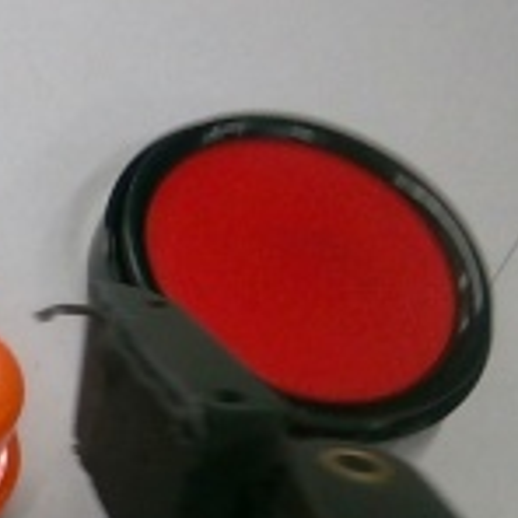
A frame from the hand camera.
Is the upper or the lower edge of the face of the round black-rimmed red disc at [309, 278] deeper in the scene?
Upper.
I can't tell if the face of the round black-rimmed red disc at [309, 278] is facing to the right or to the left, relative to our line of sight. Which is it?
Right.
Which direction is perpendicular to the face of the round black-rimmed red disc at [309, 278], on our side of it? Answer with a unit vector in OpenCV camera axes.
x=0.42, y=-0.57, z=-0.71
